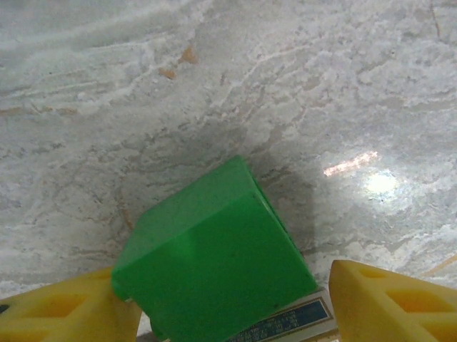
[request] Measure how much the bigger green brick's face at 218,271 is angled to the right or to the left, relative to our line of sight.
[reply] right by 1 degree
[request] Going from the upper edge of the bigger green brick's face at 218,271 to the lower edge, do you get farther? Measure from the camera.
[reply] yep
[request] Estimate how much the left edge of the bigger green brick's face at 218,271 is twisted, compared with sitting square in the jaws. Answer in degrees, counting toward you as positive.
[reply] 4
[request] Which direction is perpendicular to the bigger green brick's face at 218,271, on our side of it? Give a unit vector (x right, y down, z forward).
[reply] (0.04, 0.27, -0.96)
